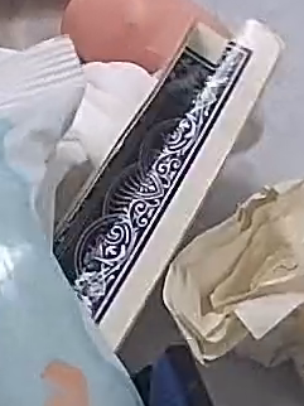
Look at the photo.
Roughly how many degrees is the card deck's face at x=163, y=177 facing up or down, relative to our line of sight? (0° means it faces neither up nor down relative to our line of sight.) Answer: 14° up
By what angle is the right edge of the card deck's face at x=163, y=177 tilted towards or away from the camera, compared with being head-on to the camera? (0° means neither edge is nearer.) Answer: 4° away
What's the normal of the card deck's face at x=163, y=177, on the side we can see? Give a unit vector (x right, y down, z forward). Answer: [0.06, -0.21, -0.97]
